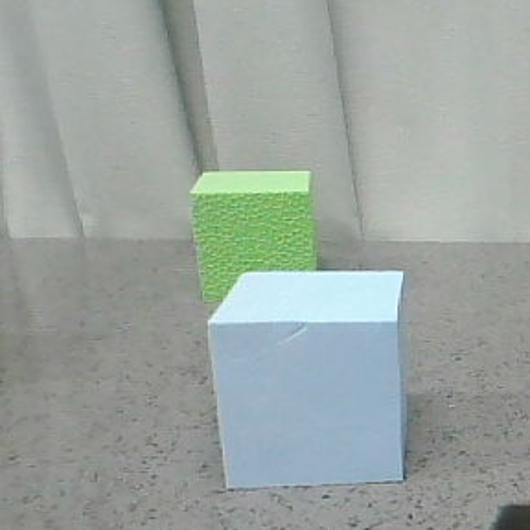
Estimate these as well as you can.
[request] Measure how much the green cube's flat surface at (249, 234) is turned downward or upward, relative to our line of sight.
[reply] 17° downward.
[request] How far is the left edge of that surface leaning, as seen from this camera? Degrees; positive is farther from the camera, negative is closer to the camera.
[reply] 3
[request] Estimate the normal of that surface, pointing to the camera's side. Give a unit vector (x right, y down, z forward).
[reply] x=-0.03, y=0.32, z=-0.95
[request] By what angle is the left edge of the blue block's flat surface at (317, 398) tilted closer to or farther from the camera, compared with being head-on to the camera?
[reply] 6° farther from the camera.
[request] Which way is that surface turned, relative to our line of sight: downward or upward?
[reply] Downward.
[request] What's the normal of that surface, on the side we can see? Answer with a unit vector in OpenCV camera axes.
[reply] x=-0.16, y=0.27, z=-0.95
